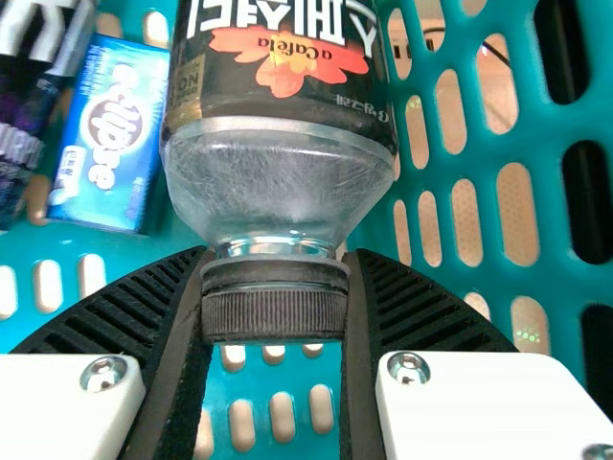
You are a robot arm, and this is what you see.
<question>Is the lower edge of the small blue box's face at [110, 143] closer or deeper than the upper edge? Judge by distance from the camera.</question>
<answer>Closer</answer>
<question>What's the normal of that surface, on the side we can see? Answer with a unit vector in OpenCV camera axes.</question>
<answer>x=0.20, y=-0.07, z=-0.98</answer>
